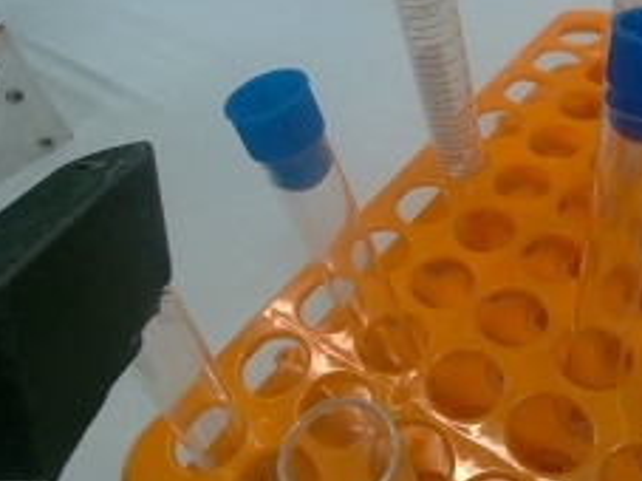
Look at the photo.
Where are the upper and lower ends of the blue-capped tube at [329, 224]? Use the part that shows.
[258, 77] and [401, 373]
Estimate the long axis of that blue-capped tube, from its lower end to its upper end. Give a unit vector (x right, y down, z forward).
(-0.31, -0.59, -0.74)
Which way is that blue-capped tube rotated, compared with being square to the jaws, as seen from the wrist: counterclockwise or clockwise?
counterclockwise
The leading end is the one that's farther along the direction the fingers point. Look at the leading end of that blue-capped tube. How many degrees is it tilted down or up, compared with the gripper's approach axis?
62 deg down
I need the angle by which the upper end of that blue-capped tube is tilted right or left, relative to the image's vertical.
26 deg left
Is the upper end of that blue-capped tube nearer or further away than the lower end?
nearer
